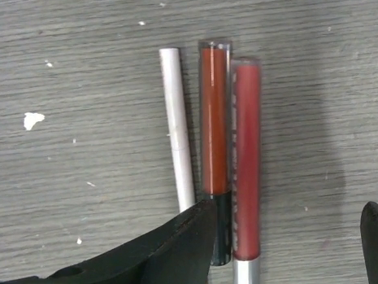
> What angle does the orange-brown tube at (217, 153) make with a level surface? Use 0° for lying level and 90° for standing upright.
2 degrees.
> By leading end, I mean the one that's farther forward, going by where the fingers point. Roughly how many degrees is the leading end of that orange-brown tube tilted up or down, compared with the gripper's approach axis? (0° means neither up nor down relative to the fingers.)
56 degrees up.
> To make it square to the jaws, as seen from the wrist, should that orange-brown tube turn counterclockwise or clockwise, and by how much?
0 degrees.
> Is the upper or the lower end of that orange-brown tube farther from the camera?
Lower.
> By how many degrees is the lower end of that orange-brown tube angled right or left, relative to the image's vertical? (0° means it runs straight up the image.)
4 degrees right.
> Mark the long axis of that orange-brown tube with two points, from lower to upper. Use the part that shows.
(225, 265) and (210, 38)
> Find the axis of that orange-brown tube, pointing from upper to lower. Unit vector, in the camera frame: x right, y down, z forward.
[0.08, 0.98, 0.21]
